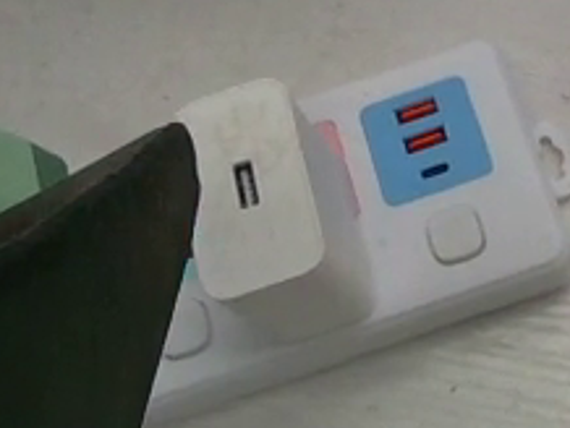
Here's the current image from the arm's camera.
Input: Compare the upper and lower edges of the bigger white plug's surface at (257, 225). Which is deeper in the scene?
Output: The upper edge.
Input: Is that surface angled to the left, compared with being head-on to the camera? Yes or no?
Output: Yes.
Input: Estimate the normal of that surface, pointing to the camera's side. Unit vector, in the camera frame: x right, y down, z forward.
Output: x=-0.29, y=-0.30, z=-0.91
